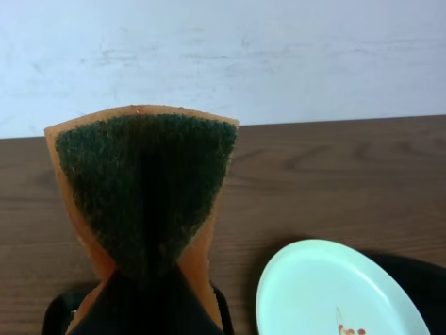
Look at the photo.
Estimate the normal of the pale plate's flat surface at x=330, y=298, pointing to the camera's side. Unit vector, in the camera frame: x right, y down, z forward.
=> x=0.27, y=-0.53, z=-0.81
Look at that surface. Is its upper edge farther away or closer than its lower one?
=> Farther away.
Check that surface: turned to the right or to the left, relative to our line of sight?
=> Right.
